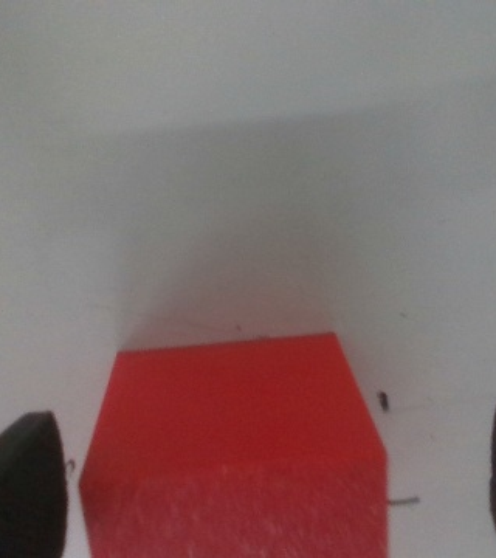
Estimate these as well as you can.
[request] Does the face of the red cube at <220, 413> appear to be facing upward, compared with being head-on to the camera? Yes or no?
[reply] Yes.
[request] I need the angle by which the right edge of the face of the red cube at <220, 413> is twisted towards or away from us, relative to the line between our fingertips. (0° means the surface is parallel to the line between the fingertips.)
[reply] 0 deg.
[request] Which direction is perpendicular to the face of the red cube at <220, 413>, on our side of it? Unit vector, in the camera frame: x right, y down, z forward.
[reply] x=-0.06, y=-0.94, z=-0.33
